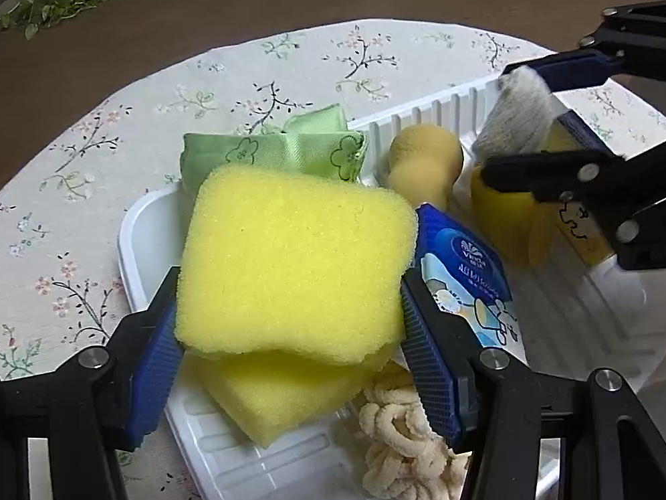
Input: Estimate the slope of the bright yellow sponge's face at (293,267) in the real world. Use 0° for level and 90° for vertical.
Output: 11 degrees.
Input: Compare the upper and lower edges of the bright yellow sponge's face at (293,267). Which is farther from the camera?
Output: The upper edge.
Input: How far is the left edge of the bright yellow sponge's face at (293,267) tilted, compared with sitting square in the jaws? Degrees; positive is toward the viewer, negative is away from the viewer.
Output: 5
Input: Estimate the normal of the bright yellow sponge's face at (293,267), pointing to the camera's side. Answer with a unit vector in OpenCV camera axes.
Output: (0.20, -0.29, -0.94)
